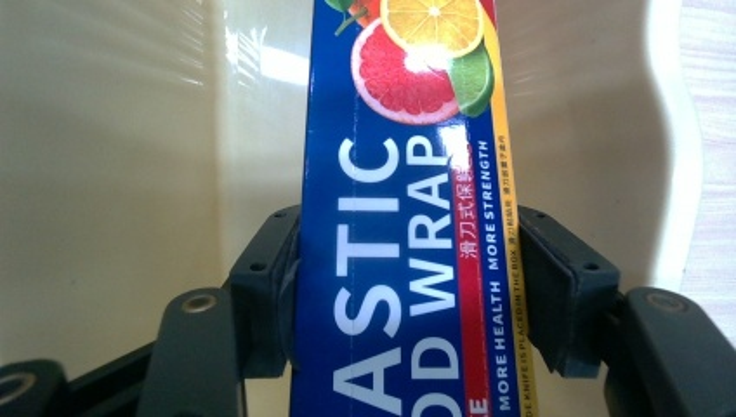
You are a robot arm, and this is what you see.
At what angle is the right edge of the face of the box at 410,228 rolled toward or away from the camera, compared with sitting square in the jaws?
2° away.

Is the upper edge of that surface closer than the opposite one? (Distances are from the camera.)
No.

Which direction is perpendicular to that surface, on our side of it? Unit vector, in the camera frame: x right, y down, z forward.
[0.04, -0.22, -0.98]

